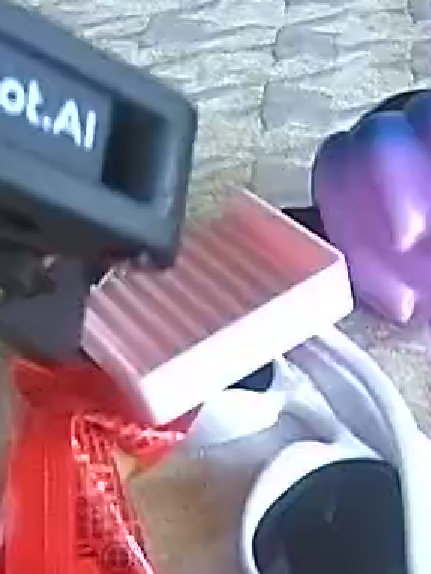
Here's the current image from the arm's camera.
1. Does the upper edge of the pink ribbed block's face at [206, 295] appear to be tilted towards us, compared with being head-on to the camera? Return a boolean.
false
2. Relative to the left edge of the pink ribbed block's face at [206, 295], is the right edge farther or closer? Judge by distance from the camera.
closer
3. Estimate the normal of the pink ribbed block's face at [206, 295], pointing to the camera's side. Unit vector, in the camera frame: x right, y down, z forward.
[-0.32, -0.79, -0.53]
